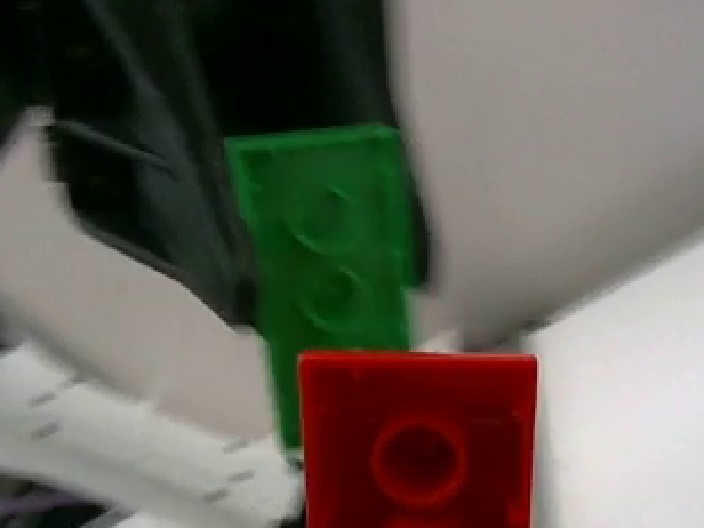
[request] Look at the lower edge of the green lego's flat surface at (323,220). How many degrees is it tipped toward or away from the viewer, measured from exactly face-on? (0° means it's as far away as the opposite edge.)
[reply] 3 degrees toward.
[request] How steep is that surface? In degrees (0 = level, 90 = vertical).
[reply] 71 degrees.
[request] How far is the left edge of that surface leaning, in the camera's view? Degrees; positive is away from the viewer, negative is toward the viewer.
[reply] -6
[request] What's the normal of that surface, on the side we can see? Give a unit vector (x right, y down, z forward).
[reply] (0.14, -0.01, -0.99)
